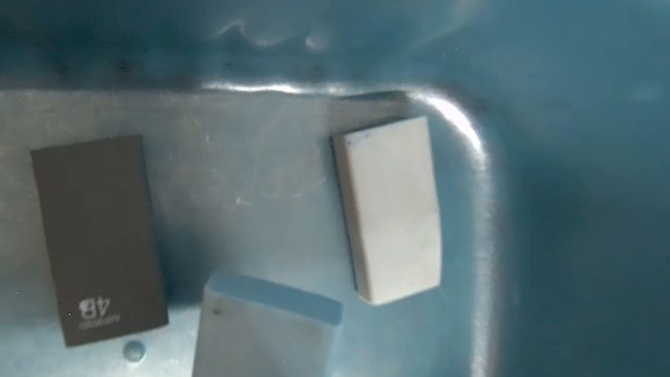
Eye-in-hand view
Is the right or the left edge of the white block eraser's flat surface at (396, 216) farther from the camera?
the right edge
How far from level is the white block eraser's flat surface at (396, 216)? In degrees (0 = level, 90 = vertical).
1°
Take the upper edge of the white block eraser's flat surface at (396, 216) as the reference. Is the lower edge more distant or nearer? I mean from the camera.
more distant
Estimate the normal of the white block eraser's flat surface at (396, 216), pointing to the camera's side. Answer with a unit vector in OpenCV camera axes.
[0.39, 0.10, -0.92]
